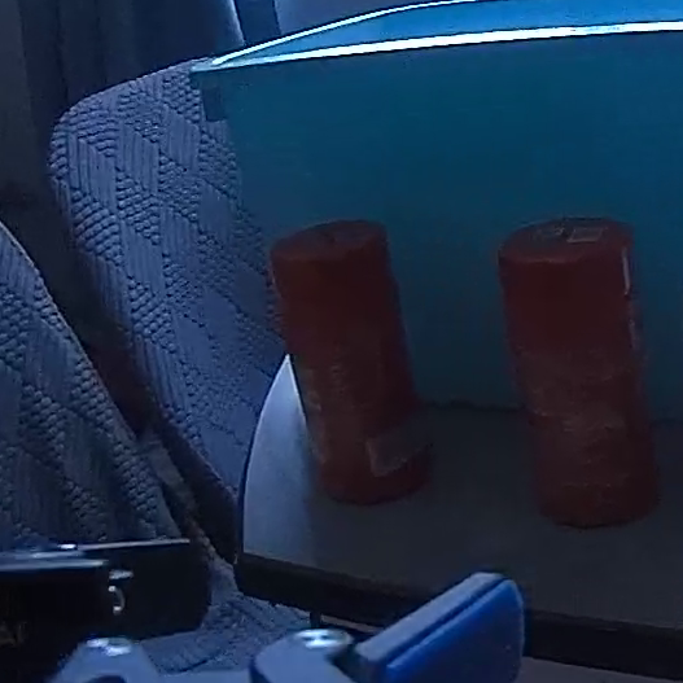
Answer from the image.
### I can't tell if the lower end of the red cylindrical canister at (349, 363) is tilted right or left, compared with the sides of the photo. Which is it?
Right

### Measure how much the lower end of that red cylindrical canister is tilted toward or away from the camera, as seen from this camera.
Away from the camera by 20°

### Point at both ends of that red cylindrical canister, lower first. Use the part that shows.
(383, 501) and (322, 224)

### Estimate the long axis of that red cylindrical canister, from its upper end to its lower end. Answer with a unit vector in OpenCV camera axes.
x=0.21, y=0.93, z=0.31

